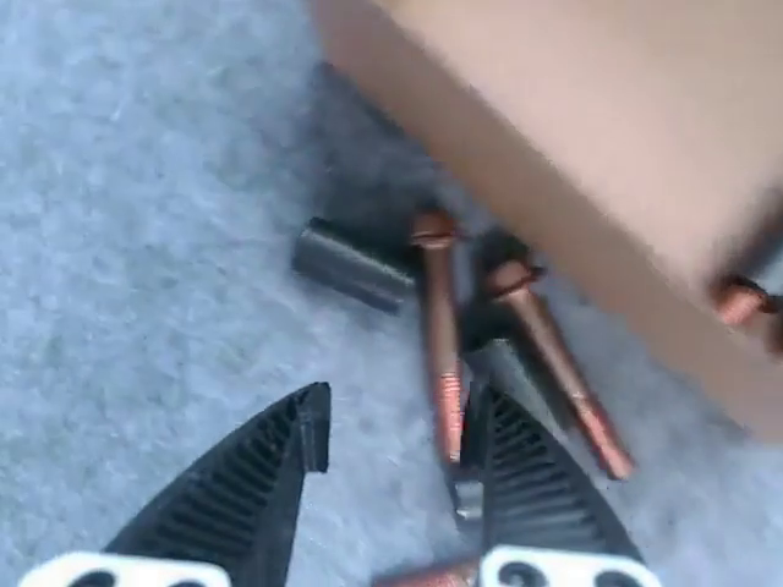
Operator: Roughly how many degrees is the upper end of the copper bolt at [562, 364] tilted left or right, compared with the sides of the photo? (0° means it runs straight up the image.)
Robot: Left by 30°
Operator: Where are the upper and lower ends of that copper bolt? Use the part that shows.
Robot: [503, 264] and [627, 477]
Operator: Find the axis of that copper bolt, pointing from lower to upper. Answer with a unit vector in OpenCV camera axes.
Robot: [-0.51, -0.86, -0.02]
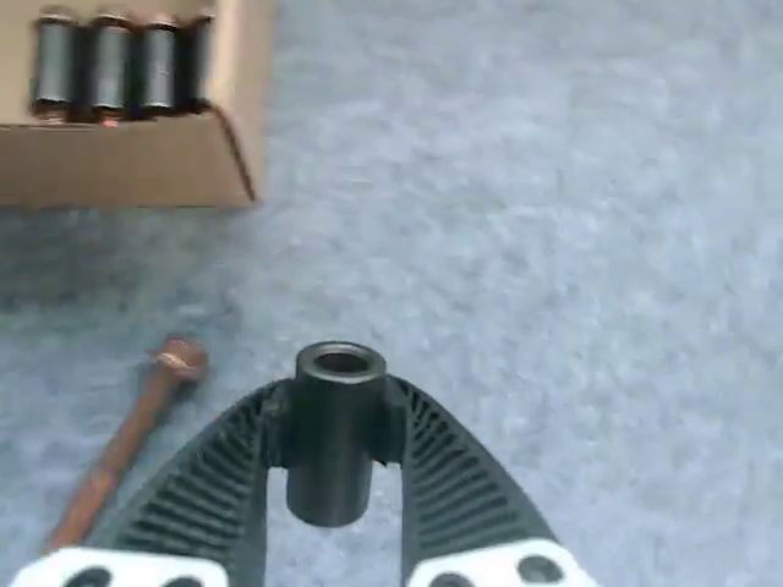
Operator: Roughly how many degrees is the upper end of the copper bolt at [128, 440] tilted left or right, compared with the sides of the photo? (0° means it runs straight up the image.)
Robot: Right by 32°
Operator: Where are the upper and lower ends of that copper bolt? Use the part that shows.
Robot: [190, 340] and [57, 556]
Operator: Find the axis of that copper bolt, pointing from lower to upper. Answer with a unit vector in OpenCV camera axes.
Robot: [0.47, -0.86, 0.21]
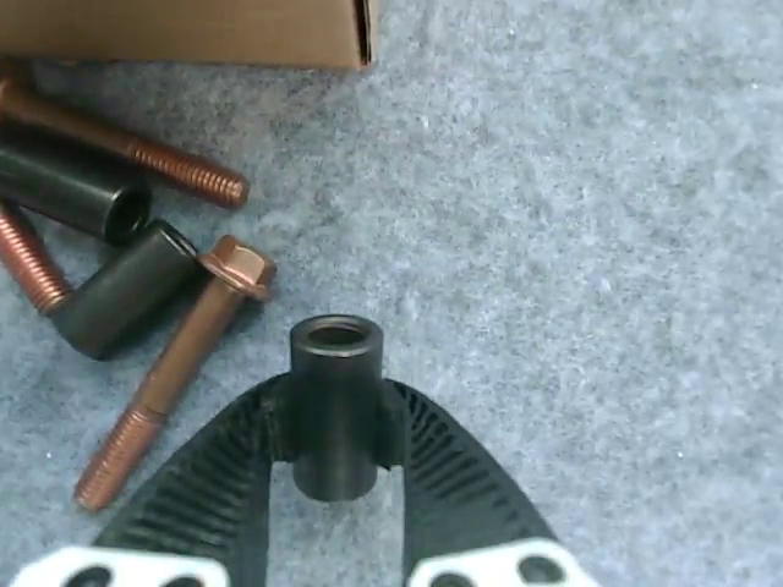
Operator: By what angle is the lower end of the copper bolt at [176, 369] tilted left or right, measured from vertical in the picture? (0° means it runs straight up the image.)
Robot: Left by 34°
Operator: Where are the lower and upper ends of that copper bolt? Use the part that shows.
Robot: [83, 507] and [256, 250]
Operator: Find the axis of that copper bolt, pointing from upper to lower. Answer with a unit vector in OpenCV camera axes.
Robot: [-0.56, 0.83, 0.02]
